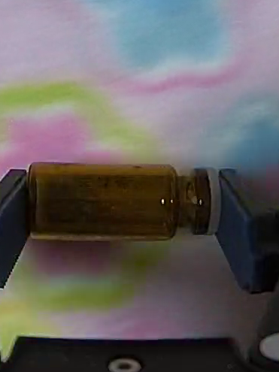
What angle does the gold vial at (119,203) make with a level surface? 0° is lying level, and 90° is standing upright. 3°
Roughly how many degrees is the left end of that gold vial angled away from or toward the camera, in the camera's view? 3° toward the camera
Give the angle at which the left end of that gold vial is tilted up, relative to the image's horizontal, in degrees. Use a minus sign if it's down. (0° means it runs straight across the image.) -3
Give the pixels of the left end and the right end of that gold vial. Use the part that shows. (28,207) and (210,197)
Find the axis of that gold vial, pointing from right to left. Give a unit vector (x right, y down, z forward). [-0.99, 0.06, -0.08]
